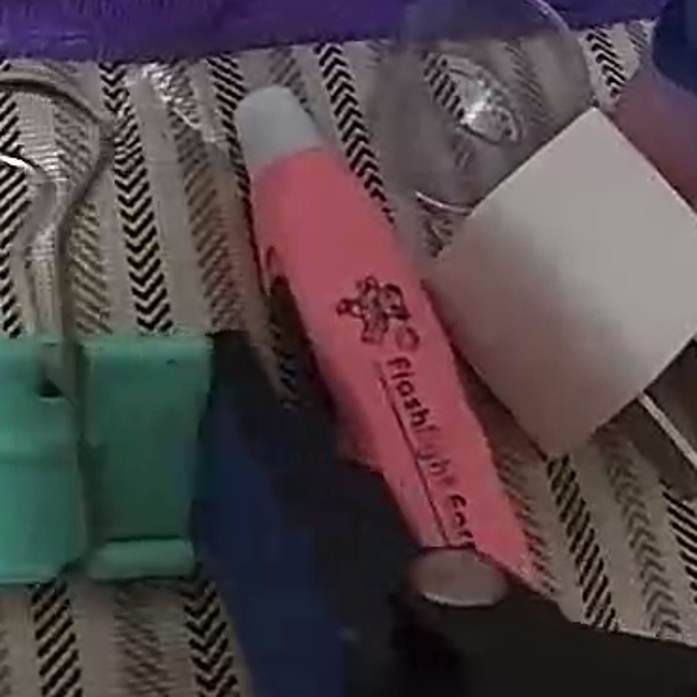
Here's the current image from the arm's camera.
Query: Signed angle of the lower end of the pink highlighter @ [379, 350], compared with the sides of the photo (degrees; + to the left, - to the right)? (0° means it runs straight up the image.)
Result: -27
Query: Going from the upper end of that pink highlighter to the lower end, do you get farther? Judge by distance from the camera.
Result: no
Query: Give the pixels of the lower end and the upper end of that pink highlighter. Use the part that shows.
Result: [505, 605] and [241, 98]
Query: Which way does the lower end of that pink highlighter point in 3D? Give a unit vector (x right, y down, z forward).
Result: [0.44, 0.84, -0.32]
